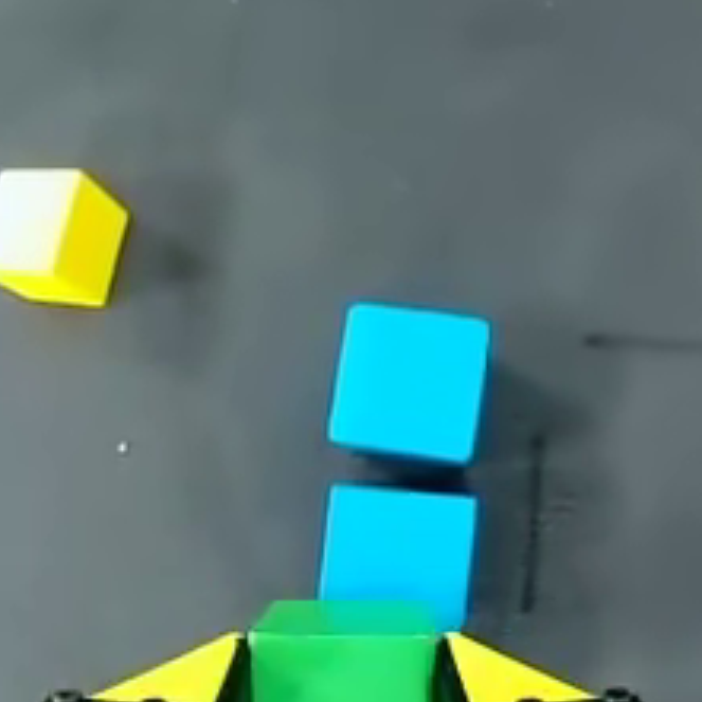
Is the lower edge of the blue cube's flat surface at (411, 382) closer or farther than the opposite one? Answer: closer
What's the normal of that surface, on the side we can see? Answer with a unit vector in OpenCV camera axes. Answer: (-0.14, -0.19, -0.97)
